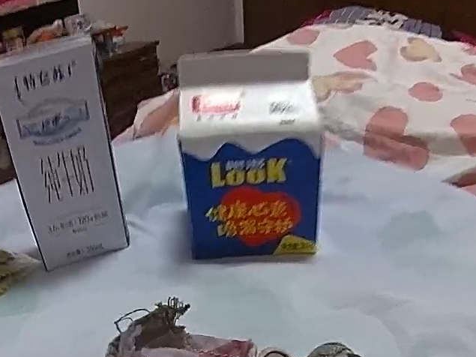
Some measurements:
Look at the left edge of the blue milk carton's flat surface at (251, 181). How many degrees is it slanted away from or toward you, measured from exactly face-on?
Toward by 7°

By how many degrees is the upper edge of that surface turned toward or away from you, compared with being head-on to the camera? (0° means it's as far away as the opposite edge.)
Toward by 24°

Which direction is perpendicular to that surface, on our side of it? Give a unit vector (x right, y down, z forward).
x=0.09, y=0.39, z=-0.92

